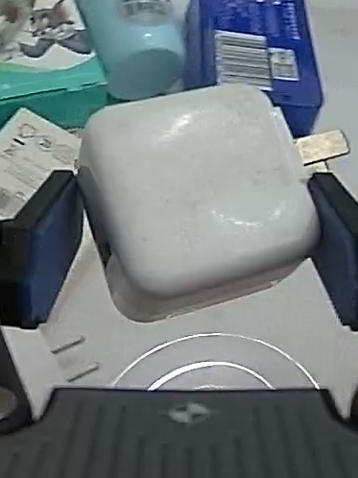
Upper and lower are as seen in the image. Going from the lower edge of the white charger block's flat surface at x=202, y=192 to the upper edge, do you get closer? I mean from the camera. no
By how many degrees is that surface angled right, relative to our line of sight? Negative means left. 10
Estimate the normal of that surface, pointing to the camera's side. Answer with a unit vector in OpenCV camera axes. x=0.13, y=-0.35, z=-0.93
